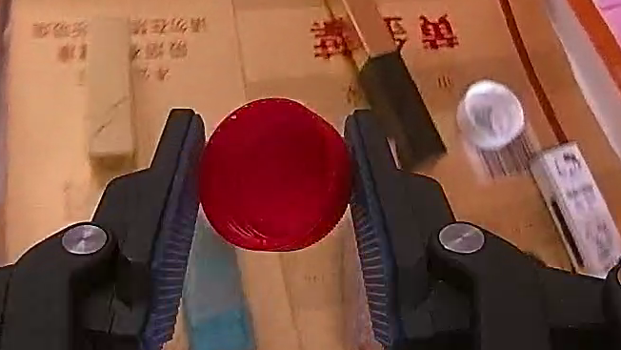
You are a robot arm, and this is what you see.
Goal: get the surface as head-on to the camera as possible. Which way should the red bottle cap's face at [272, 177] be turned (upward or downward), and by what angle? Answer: 0°
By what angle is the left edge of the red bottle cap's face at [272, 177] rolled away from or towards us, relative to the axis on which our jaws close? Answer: 3° away
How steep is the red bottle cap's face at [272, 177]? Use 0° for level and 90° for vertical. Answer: 27°
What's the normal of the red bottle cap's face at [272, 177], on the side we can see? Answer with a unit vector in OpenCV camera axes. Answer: [0.01, 0.00, -1.00]
